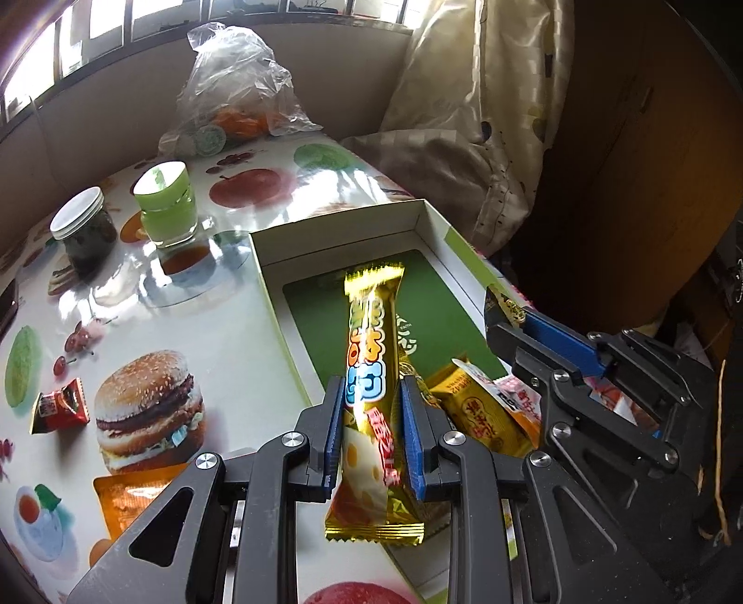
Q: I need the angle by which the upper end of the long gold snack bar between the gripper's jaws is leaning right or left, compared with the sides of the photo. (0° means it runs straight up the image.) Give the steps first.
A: Ends: upper <371, 265>; lower <372, 546>
Result: 0°.
